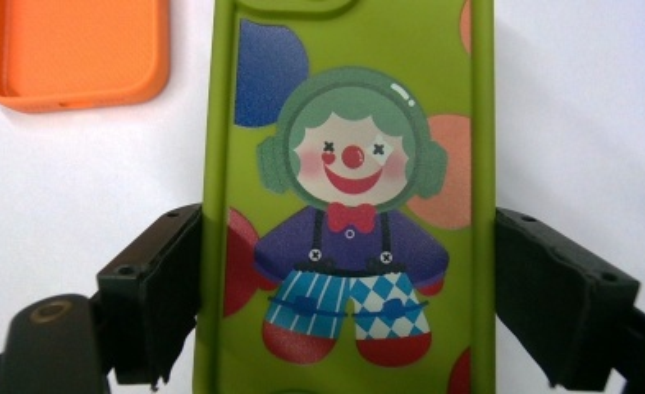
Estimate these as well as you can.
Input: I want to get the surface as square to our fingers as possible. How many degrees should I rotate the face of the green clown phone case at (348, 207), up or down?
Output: Turn it 23 degrees down
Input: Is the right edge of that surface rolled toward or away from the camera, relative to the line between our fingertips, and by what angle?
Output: 1 degree toward
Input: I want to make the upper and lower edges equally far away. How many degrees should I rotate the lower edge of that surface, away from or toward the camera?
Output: Turn it 4 degrees away from the camera
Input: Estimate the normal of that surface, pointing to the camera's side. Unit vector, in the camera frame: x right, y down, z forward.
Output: (0.02, -0.09, -1.00)
